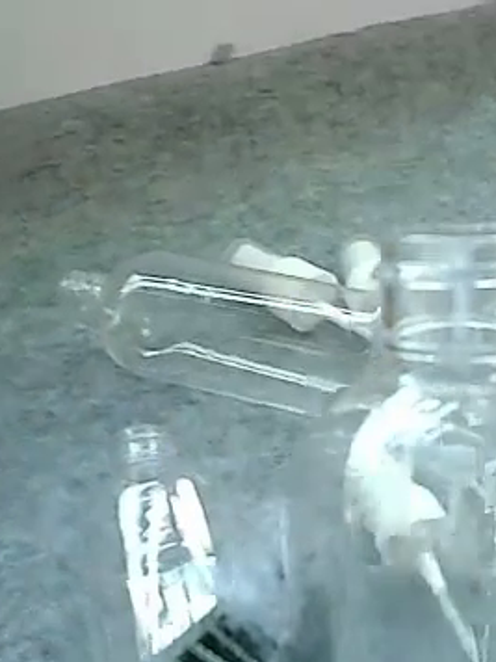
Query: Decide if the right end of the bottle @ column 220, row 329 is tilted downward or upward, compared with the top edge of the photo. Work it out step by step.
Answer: Ends: right column 368, row 358; left column 60, row 298
Result: down
